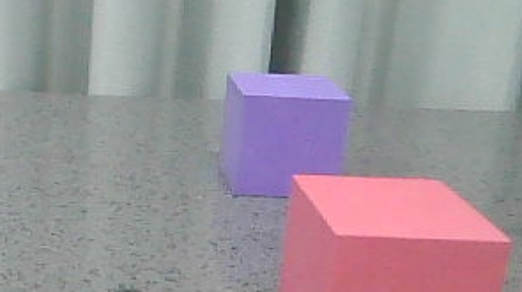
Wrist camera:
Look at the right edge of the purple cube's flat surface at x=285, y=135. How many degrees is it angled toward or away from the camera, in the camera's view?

13° away from the camera

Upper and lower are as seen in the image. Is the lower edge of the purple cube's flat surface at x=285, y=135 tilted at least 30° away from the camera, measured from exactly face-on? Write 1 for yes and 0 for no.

0

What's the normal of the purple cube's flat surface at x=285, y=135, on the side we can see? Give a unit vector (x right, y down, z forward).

x=0.19, y=0.33, z=-0.92

